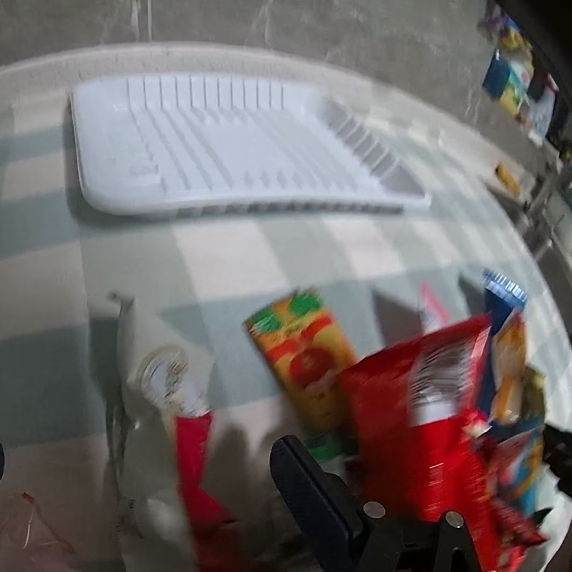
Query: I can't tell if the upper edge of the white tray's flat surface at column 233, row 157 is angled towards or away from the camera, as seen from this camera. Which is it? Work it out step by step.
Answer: Normal (right, down, forward): x=0.36, y=-0.56, z=-0.75
Result: Away from the camera
